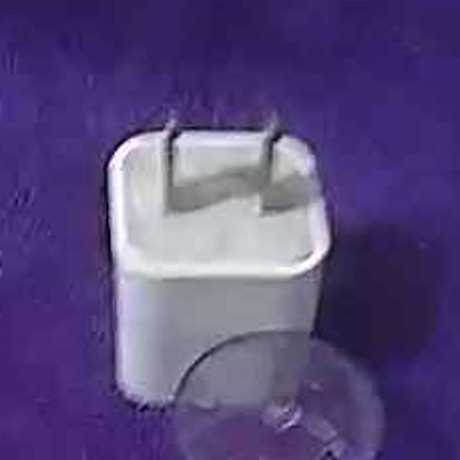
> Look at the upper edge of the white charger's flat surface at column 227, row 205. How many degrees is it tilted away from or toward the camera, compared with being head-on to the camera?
44° away from the camera.
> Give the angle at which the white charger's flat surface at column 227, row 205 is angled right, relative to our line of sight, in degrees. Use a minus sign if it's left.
5
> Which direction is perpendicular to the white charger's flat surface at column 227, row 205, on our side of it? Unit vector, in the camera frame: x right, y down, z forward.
[0.06, -0.67, -0.74]
